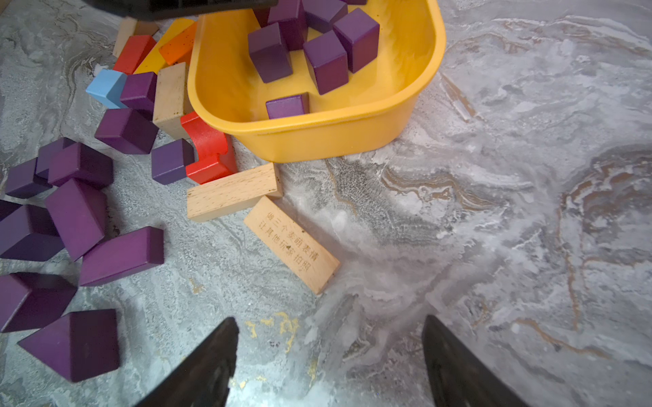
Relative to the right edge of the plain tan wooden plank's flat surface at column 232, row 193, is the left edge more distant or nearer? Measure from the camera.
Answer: more distant
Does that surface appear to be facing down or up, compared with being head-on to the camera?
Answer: up
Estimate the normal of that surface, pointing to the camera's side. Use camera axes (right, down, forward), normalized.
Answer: [-0.15, -0.29, -0.94]
